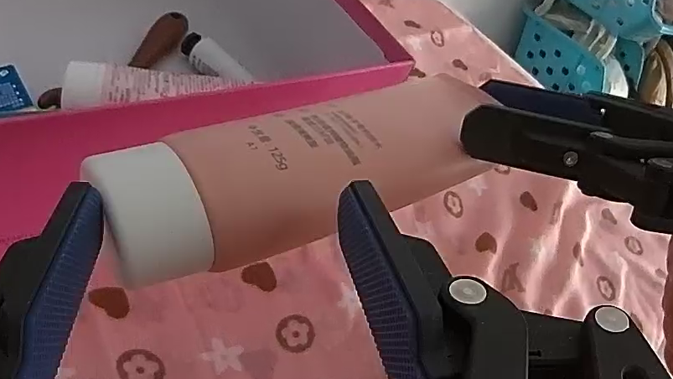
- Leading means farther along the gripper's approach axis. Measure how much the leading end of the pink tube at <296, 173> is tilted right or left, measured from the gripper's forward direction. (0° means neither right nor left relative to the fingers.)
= 62° right
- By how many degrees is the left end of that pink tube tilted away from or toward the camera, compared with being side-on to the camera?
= 39° toward
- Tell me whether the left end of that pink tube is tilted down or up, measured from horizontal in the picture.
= Down
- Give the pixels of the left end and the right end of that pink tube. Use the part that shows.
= <94, 233> and <493, 100>
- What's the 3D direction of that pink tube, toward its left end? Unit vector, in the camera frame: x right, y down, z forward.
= [-0.76, 0.29, -0.58]
